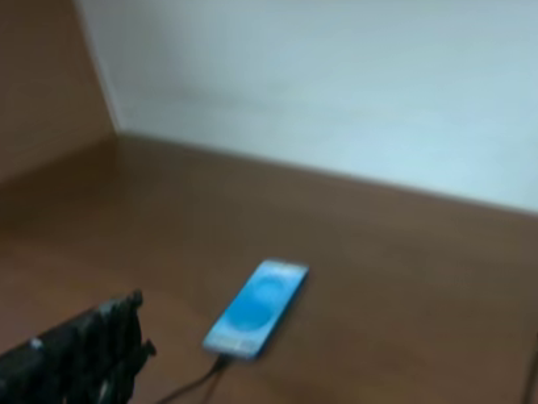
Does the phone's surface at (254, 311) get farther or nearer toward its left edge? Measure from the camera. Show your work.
Normal (right, down, forward): [-0.11, -0.85, -0.51]
Result: Farther.

